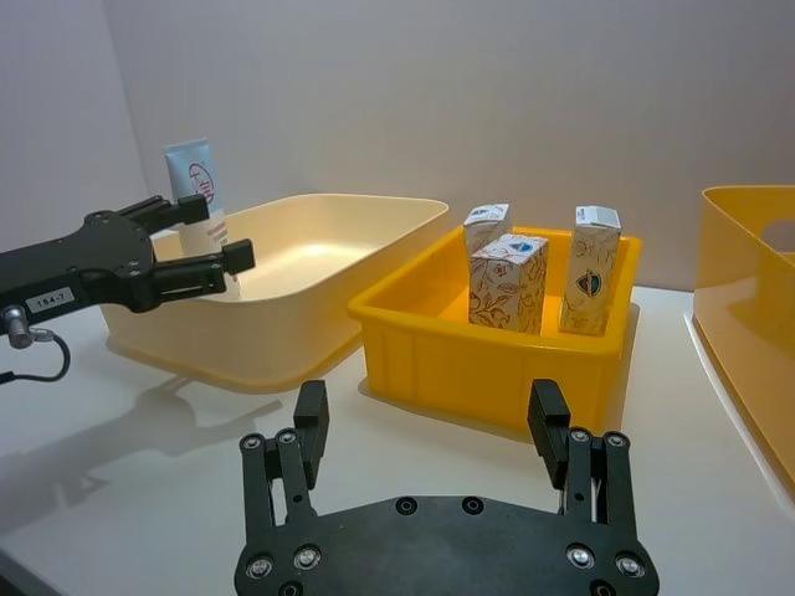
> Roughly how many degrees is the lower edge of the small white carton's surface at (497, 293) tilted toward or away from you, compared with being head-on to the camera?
22 deg away.
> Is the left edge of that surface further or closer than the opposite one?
Further.
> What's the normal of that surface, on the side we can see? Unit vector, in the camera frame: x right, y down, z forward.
[-0.53, 0.36, -0.77]
